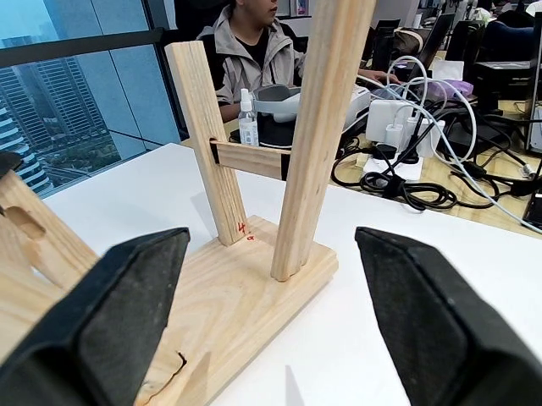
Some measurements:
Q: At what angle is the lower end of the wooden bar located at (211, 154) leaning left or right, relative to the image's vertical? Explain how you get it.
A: Ends: lower (237, 243); upper (179, 43)
Result: Right by 16 degrees.
